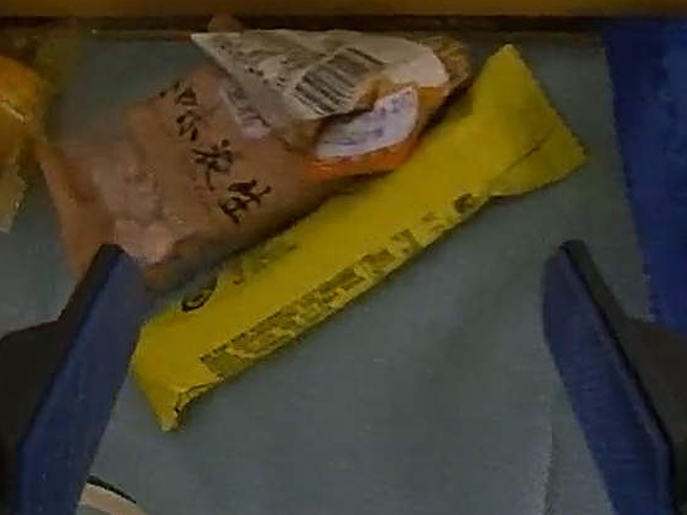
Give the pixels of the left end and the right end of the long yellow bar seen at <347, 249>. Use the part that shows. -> <132, 387> and <555, 100>
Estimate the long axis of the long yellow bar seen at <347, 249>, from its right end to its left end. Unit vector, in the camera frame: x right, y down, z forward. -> x=-0.82, y=0.56, z=0.10
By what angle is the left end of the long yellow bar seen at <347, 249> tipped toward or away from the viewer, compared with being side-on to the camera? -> Away by 6°.
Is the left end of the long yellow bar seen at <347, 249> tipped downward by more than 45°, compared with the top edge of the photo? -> No.
